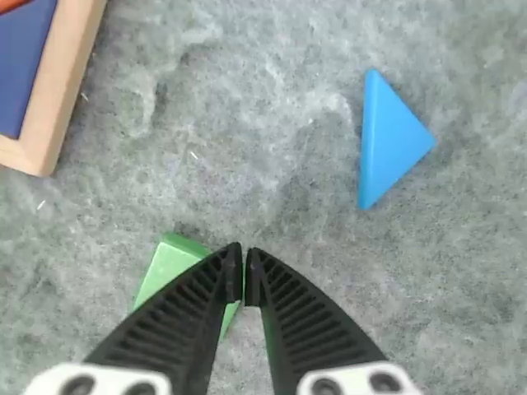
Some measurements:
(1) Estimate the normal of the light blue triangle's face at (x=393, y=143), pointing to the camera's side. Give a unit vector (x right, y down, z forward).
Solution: (0.04, 0.22, -0.97)
